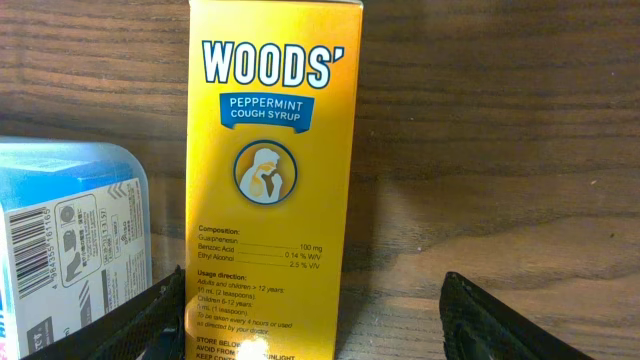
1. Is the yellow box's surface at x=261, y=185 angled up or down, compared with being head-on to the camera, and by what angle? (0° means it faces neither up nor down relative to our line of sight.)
Down by 10°.
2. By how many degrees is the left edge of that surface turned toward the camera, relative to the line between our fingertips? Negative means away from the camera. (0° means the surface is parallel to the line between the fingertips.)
-1
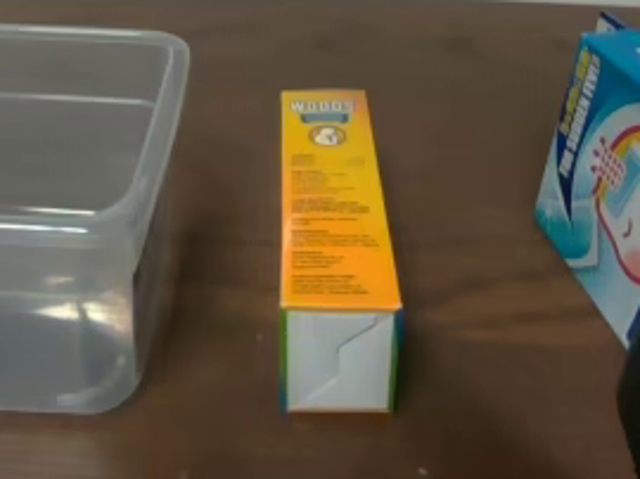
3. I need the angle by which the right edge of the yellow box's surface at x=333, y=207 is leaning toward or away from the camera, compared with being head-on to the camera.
Away from the camera by 4°.
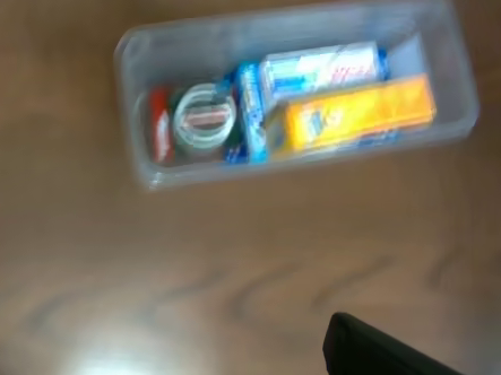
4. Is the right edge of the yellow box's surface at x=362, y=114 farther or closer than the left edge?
Farther.
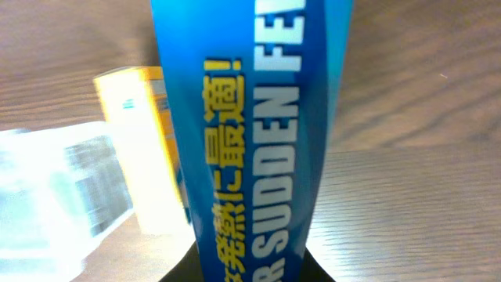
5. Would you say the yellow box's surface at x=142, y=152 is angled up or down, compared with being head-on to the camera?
Down.
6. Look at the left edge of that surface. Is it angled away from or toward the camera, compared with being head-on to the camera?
Away from the camera.
